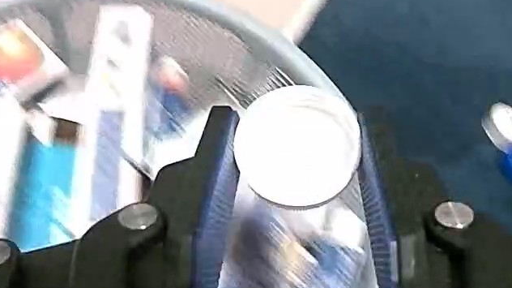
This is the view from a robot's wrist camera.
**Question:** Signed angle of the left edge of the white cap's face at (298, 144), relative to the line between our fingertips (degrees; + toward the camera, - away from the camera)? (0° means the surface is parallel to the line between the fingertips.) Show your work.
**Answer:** Normal (right, down, forward): [-0.04, -0.16, -0.99]
Line between the fingertips: [1.00, 0.02, -0.08]
Result: 2

